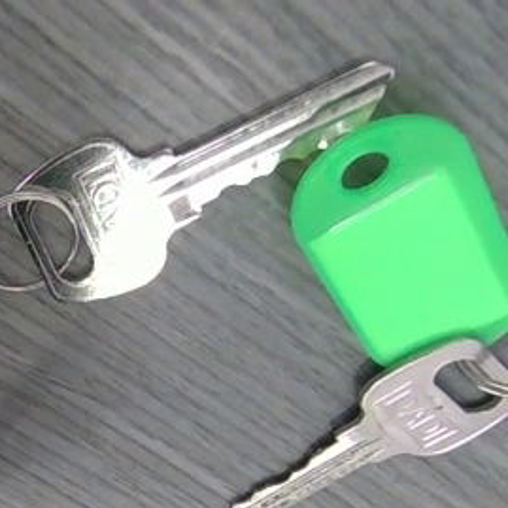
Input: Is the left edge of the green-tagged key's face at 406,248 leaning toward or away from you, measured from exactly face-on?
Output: toward
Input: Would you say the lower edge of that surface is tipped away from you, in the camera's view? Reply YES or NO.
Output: YES
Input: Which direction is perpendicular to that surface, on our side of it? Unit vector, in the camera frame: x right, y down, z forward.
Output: x=0.24, y=0.53, z=-0.81
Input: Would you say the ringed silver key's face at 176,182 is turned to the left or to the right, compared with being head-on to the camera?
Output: right
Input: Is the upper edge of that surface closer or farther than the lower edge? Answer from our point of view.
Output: closer
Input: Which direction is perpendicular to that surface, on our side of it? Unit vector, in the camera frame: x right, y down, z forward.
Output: x=0.24, y=0.38, z=-0.89
